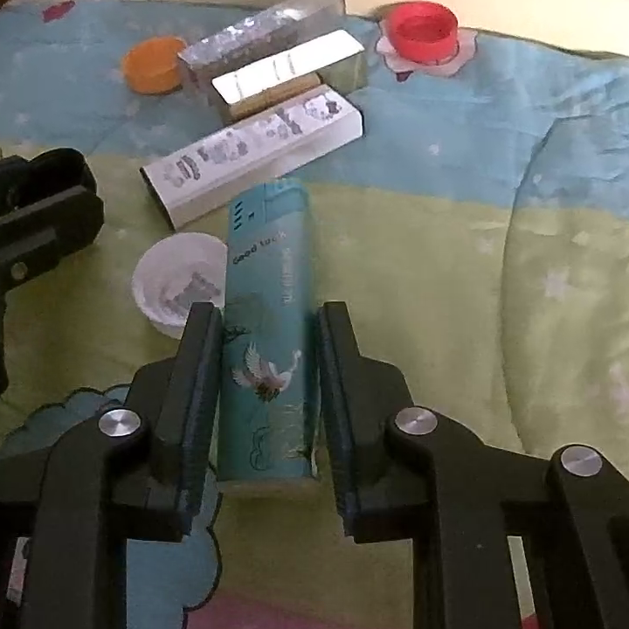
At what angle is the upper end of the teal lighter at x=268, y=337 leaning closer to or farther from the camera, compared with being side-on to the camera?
farther by 31 degrees
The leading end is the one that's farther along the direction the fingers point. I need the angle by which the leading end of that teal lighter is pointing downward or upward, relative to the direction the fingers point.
up by 30 degrees
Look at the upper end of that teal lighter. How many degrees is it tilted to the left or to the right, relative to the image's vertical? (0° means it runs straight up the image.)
right by 2 degrees
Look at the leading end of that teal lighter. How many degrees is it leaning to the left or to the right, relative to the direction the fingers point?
right by 1 degree
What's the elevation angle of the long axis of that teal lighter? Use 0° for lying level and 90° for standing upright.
2 degrees
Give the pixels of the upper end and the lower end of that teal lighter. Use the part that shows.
x=272, y=179 and x=264, y=493
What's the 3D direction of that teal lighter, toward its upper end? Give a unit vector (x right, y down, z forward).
(-0.03, -0.86, 0.50)
